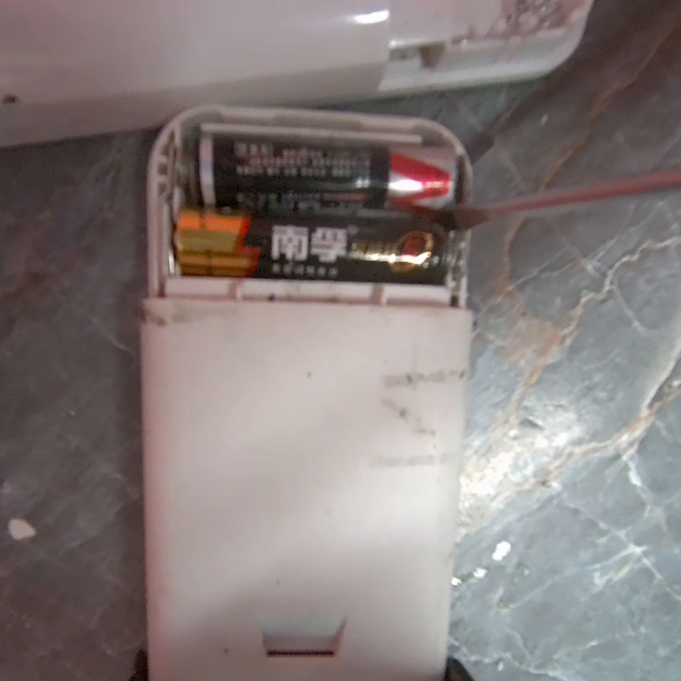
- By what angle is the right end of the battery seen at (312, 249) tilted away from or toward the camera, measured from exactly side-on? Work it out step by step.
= Ends: right (453, 253); left (174, 244)
Axis, left to right (right, down, forward): [0.99, 0.03, 0.14]
Result: 5° away.
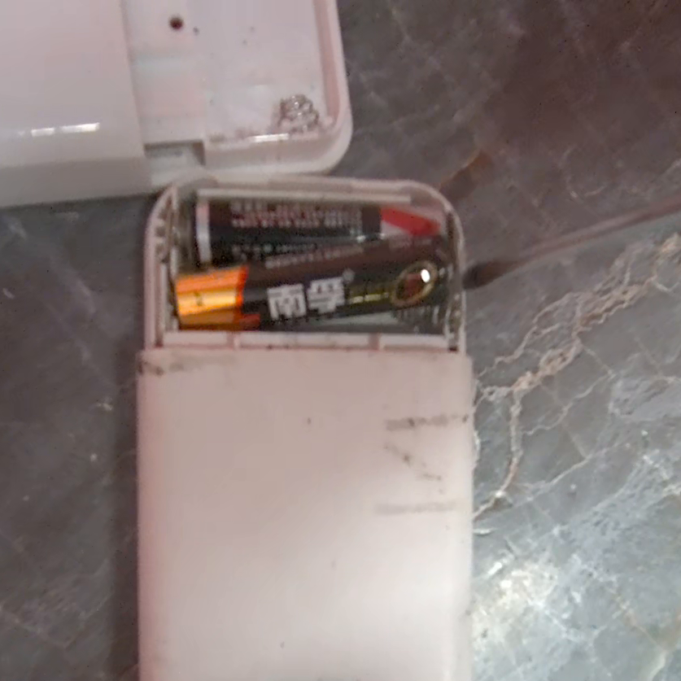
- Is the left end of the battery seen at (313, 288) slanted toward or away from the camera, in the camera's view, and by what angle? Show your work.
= Ends: left (176, 309); right (453, 267)
Axis, right to left (right, down, forward): [-0.98, 0.13, -0.16]
Result: 7° toward.
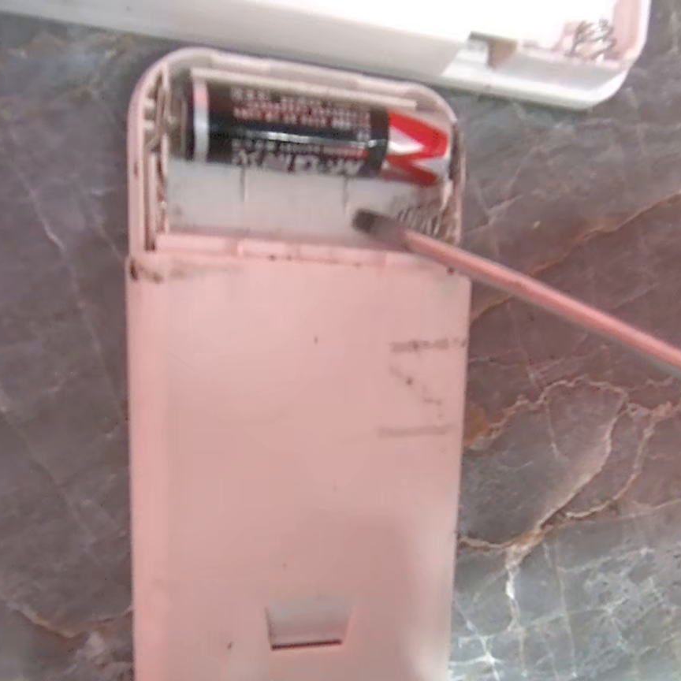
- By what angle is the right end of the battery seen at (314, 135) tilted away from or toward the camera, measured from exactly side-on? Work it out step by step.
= Ends: right (453, 155); left (174, 116)
Axis, left to right (right, down, forward): [0.96, 0.07, 0.28]
Result: 13° away.
